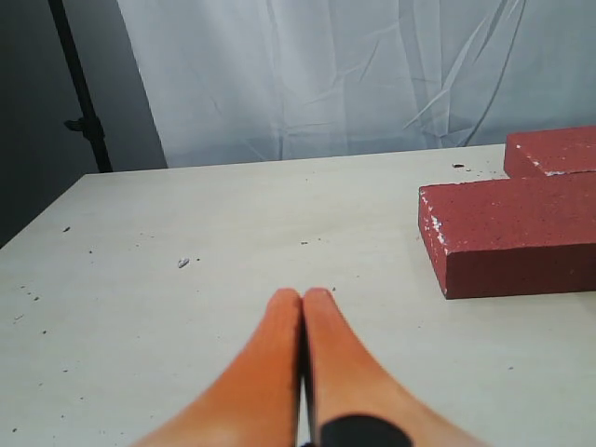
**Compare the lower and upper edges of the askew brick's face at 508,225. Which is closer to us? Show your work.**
Normal (right, down, forward): [-0.11, -0.85, -0.52]
Result: The lower edge.

